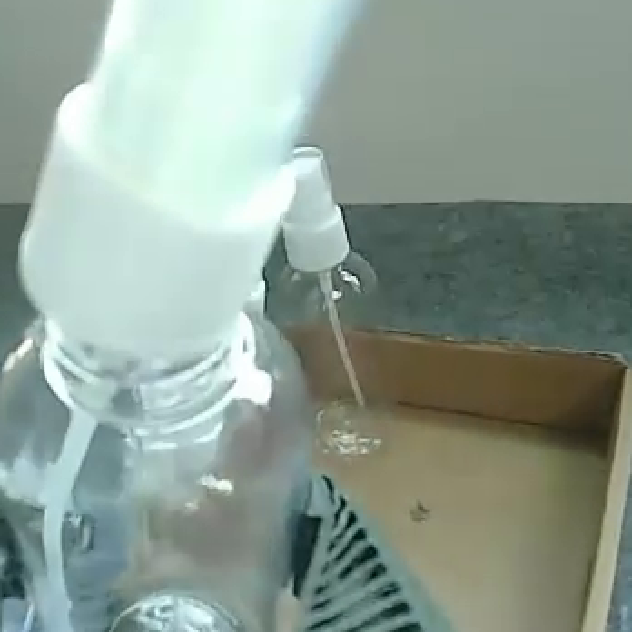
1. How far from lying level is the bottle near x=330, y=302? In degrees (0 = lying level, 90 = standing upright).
87 degrees.
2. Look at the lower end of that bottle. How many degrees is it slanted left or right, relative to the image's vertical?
Right by 13 degrees.
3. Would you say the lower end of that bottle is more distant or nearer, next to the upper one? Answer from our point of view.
More distant.
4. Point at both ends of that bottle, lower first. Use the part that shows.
x=367, y=454 and x=294, y=149
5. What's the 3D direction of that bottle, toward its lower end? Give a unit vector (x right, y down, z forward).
(0.19, 0.77, 0.61)
